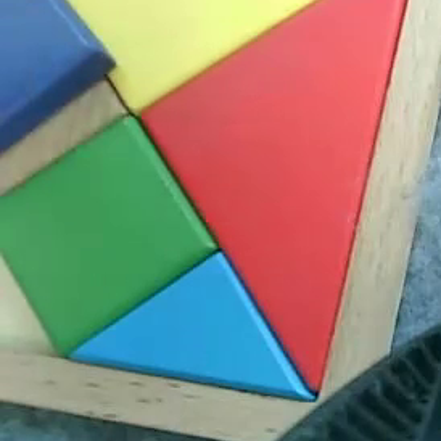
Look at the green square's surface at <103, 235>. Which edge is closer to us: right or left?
The right edge
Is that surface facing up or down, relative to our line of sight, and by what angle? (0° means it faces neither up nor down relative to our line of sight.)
13 degrees up
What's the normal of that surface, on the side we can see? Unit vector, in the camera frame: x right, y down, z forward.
(-0.41, -0.21, -0.89)
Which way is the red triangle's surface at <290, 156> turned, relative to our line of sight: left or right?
Left
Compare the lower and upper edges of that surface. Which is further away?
The upper edge
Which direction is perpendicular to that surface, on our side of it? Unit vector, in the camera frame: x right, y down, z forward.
(-0.39, -0.21, -0.90)
